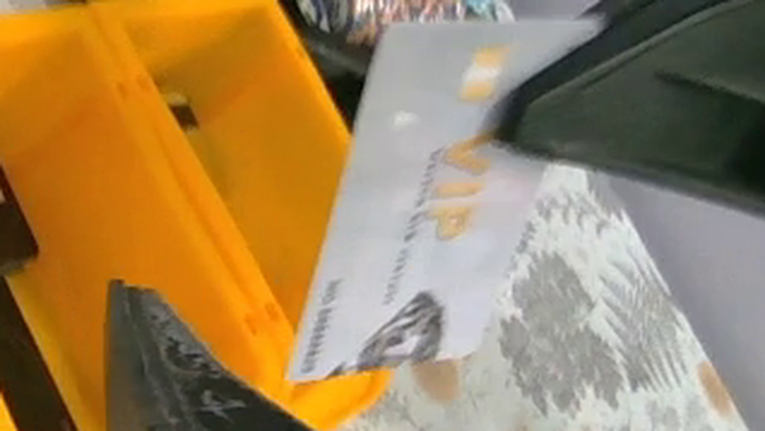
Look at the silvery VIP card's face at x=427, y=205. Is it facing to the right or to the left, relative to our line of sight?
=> right
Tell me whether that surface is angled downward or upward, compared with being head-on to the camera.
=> down
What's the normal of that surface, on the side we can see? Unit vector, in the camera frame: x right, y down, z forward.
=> (0.56, 0.50, -0.66)
